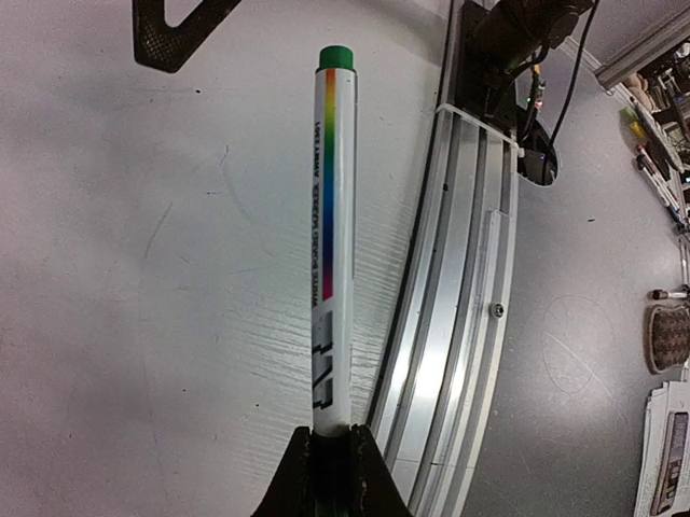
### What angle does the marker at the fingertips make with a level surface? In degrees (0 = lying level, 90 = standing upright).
17°

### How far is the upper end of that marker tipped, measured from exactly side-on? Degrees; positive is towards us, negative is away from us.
0

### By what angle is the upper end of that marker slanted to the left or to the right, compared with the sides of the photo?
right by 1°

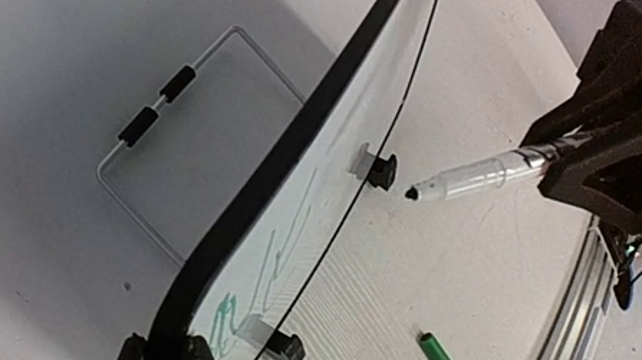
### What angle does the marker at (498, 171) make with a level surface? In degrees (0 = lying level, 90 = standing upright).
24°

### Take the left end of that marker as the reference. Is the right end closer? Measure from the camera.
no

